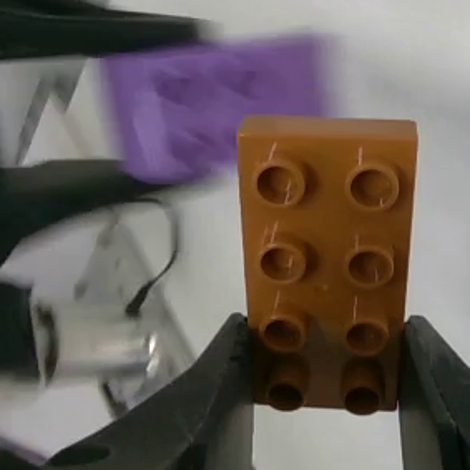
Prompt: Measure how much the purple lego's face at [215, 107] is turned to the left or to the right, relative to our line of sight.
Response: left by 2 degrees

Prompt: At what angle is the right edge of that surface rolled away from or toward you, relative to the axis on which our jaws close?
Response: away by 7 degrees

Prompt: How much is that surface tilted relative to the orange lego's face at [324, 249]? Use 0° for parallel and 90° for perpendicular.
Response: 17 degrees

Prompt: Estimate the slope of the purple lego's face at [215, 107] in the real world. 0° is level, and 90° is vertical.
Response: 54 degrees

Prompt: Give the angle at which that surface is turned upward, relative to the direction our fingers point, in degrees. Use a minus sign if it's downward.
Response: 33

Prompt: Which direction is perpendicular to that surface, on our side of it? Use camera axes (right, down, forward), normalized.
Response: x=-0.01, y=0.27, z=-0.96

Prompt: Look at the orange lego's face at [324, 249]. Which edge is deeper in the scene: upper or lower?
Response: lower

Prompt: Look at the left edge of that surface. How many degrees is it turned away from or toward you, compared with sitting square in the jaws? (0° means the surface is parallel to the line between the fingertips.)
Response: away by 3 degrees

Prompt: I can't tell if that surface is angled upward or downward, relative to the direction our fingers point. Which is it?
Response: up

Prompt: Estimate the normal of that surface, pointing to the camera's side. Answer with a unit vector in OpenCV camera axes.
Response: x=-0.17, y=0.49, z=-0.86

